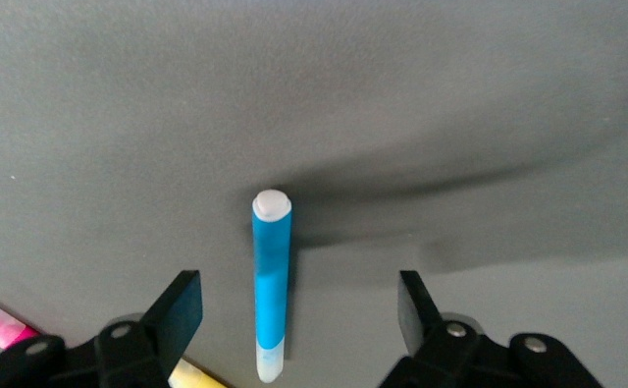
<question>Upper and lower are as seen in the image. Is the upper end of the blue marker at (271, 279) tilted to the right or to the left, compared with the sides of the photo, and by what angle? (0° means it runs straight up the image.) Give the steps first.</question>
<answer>Ends: upper (273, 190); lower (268, 382)
Result: 1° right</answer>
